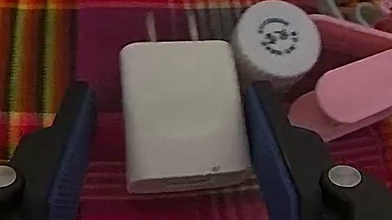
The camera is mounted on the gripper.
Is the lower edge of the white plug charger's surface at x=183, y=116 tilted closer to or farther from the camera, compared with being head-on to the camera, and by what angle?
closer to the camera by 18 degrees
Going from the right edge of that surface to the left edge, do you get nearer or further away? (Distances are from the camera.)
nearer
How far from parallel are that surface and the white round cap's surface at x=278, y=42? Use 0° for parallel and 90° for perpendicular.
1 degree
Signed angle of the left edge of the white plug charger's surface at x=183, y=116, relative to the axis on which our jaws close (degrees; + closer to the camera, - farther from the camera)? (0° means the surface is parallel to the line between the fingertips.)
5
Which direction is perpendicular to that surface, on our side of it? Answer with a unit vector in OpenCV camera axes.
x=0.16, y=-0.32, z=-0.93
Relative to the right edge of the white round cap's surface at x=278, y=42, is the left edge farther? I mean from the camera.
no
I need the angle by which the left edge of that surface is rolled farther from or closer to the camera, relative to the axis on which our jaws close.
closer to the camera by 6 degrees
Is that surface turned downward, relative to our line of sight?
no
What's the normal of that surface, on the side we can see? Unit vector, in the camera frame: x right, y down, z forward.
x=0.18, y=-0.32, z=-0.93
